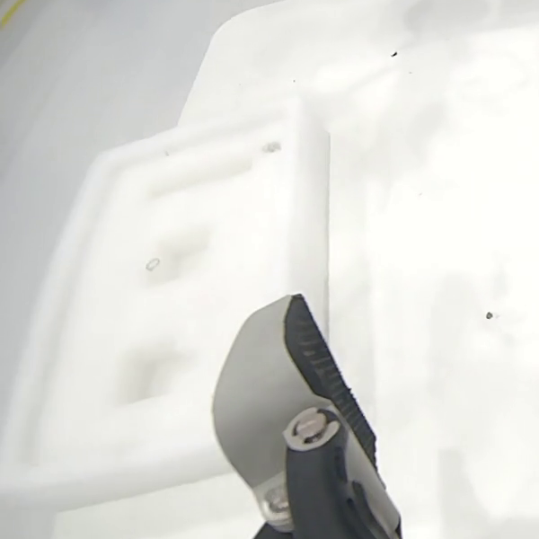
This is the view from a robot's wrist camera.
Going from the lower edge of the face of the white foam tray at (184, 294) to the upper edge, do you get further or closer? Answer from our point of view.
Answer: further
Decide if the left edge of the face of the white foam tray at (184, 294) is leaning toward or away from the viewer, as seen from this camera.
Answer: away from the viewer
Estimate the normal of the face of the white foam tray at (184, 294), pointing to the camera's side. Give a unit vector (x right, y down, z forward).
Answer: x=-0.53, y=-0.55, z=-0.64
